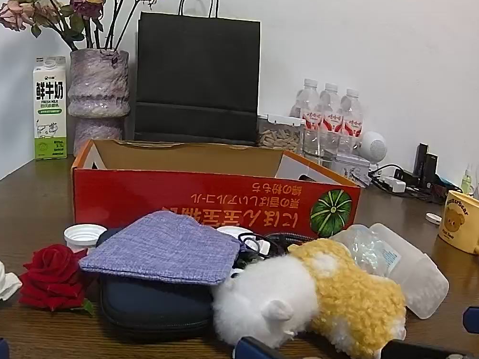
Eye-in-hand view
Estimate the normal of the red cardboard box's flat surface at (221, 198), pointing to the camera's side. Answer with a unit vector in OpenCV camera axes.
(0.22, 0.31, -0.92)
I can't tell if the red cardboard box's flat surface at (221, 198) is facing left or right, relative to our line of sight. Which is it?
right
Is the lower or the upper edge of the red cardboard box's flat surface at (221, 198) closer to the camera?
the upper edge
